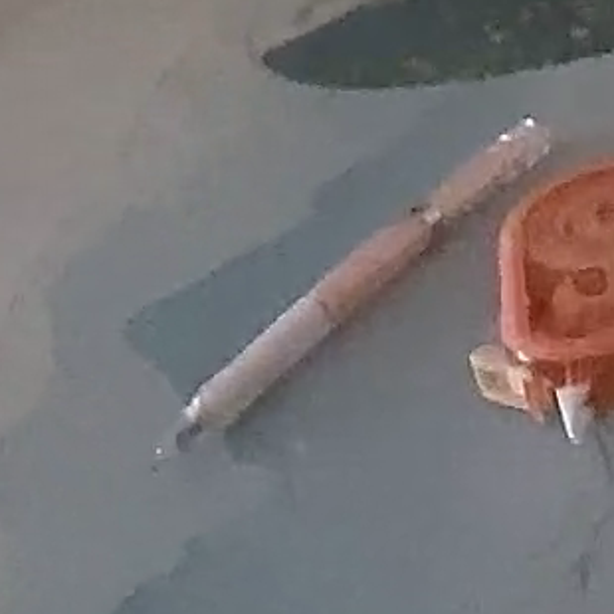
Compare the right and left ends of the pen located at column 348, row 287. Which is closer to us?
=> left
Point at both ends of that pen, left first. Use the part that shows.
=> column 162, row 460 and column 545, row 128
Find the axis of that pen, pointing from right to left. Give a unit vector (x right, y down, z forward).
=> x=-0.68, y=0.59, z=-0.44
